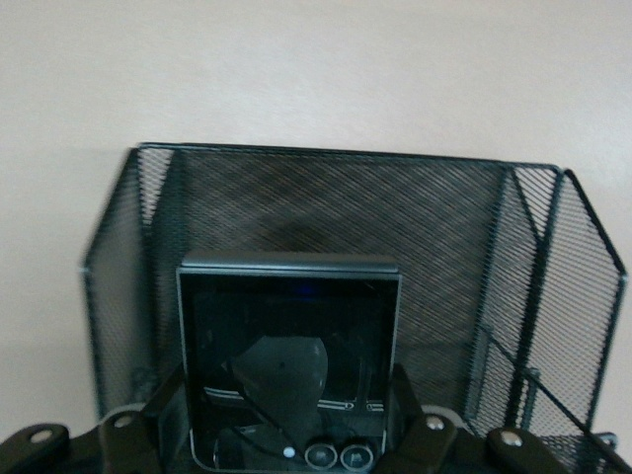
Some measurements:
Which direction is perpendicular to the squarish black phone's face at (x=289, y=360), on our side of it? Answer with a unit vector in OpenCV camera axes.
x=0.00, y=0.20, z=-0.98

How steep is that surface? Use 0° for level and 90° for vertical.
5°.

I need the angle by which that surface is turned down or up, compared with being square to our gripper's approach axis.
5° down.

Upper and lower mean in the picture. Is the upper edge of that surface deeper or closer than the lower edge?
Closer.

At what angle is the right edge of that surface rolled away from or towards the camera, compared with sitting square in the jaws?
0°.

